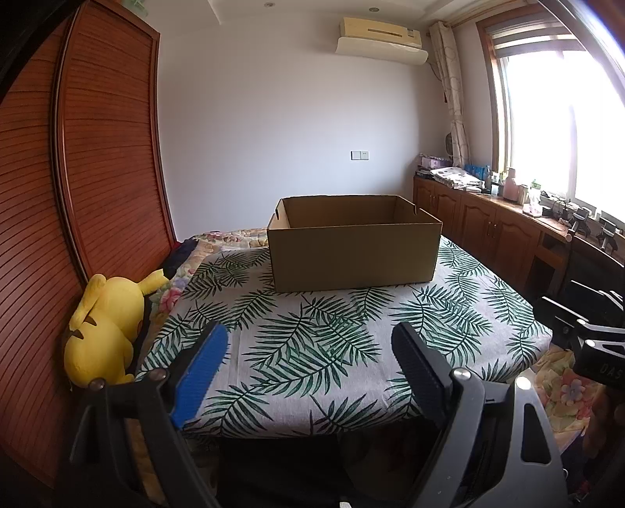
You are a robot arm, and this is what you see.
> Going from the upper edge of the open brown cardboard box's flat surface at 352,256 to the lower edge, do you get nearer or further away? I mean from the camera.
Further away.
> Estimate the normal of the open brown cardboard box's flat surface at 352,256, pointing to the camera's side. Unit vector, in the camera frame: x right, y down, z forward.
x=0.04, y=0.46, z=-0.88
